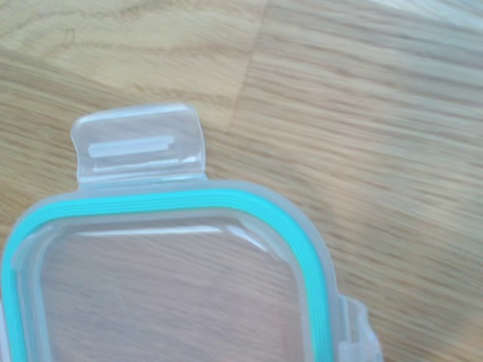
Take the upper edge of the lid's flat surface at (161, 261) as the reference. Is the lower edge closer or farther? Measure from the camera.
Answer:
Farther
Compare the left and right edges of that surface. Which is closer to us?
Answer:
Right
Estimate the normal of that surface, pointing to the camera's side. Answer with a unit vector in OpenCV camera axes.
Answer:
x=-0.28, y=0.12, z=-0.95
